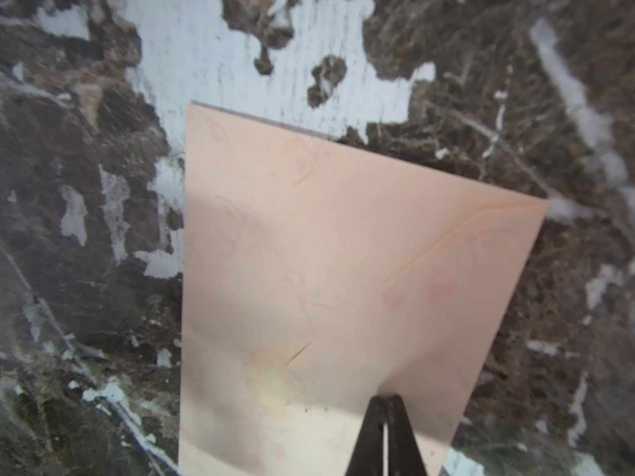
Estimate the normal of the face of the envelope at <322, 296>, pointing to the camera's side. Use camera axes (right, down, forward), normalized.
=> (-0.45, 0.25, -0.86)
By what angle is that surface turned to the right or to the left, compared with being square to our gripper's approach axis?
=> 14° left.
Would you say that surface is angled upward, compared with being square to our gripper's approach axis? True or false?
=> True.
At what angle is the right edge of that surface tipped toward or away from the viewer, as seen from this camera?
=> 28° toward.
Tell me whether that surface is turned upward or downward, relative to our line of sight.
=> Down.
